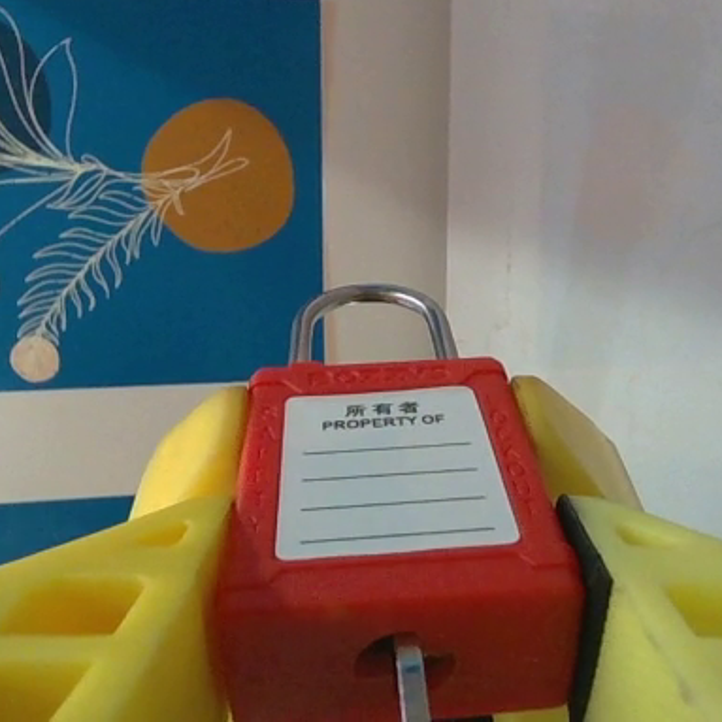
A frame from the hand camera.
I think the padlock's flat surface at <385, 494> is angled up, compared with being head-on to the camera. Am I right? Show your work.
Normal (right, down, forward): [-0.03, -0.81, -0.58]
Result: yep

